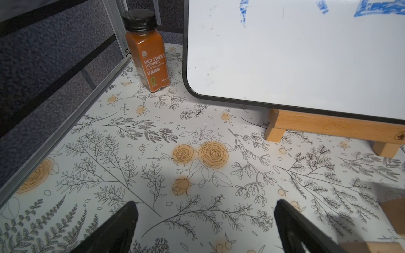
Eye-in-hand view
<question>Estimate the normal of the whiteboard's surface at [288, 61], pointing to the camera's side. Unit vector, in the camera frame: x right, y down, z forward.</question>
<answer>x=-0.10, y=0.45, z=-0.89</answer>
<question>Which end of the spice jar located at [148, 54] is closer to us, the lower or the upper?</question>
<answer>The upper end</answer>
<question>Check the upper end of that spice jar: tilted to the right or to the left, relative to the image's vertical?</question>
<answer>To the left</answer>
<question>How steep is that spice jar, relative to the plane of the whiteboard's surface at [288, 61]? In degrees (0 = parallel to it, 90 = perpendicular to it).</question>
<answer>23°</answer>
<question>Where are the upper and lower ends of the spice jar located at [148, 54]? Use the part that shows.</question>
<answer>[136, 9] and [158, 90]</answer>
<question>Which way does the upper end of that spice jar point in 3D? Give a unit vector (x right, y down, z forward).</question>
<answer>x=0.00, y=-0.65, z=-0.76</answer>
